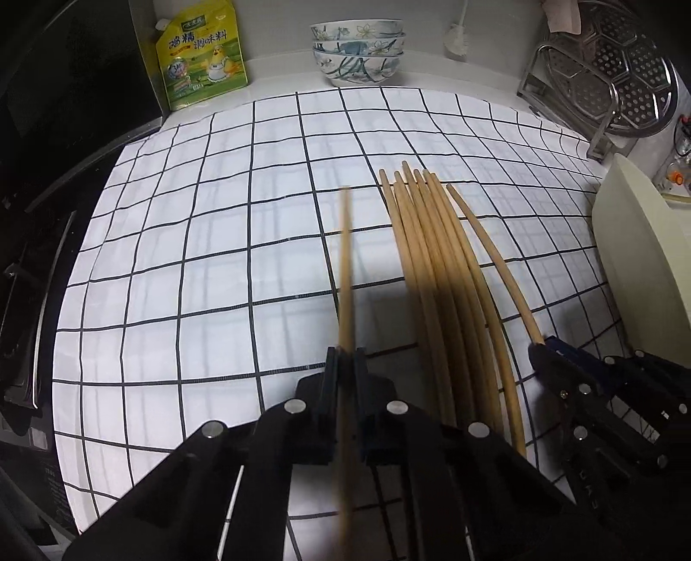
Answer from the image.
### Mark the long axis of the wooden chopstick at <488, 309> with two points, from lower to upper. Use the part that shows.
<520, 457> and <428, 169>

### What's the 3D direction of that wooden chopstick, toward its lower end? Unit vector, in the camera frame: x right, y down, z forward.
x=0.14, y=0.88, z=-0.46

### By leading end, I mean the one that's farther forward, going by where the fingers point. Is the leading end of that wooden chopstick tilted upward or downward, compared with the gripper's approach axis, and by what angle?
Upward by 49°

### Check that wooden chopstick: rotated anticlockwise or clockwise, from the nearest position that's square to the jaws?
Anticlockwise

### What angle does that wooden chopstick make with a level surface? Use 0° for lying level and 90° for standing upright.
0°

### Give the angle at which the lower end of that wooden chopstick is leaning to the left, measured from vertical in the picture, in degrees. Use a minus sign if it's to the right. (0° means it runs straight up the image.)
-18

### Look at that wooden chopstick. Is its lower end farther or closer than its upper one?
Closer

